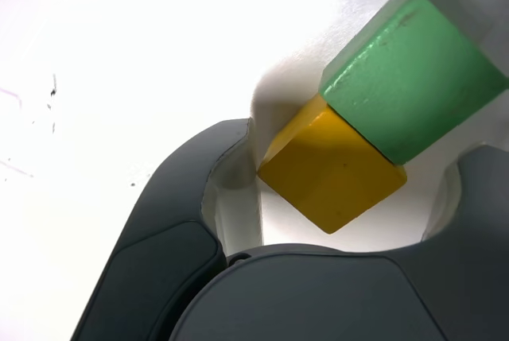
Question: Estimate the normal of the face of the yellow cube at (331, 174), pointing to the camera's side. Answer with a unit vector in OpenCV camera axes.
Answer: [-0.27, 0.45, -0.85]

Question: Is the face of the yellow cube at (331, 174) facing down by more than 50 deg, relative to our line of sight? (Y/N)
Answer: N

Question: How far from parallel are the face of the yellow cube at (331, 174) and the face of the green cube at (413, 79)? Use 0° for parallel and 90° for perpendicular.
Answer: 0 deg.

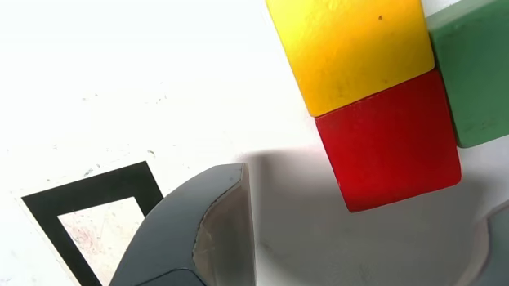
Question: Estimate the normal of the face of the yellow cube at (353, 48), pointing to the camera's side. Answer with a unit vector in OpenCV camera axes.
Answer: [-0.17, 0.31, -0.94]

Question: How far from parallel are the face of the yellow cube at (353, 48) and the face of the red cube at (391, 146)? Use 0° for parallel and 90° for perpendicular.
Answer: 2 deg.

